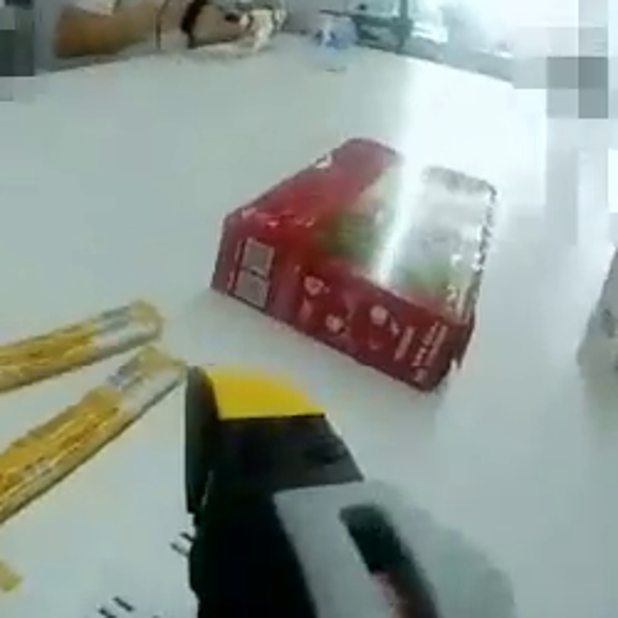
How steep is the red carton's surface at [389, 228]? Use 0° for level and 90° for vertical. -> 1 degree
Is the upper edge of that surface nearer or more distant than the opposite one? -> More distant
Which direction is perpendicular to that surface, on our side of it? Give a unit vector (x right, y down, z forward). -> x=0.26, y=-0.79, z=-0.55
